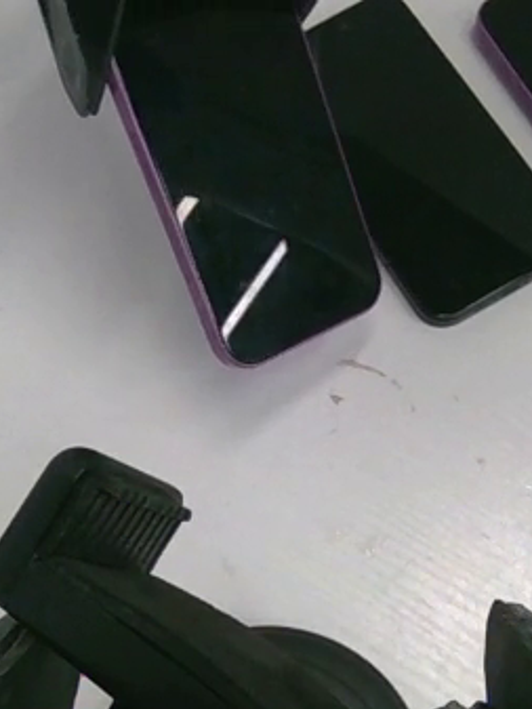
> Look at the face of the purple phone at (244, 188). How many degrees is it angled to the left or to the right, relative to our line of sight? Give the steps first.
Normal (right, down, forward): x=0.41, y=-0.03, z=-0.91
Result: Right by 23°
